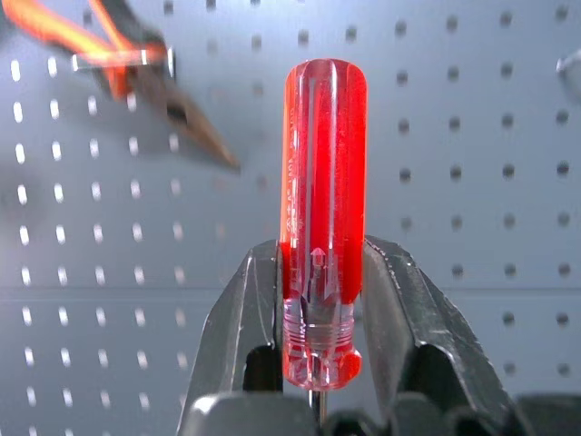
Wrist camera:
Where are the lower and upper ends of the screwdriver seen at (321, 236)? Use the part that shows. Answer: (315, 421) and (326, 59)
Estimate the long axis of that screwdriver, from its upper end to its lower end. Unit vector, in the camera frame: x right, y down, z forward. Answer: x=-0.03, y=1.00, z=-0.02
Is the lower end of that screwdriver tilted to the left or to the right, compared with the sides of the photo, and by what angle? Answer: 2 deg to the left
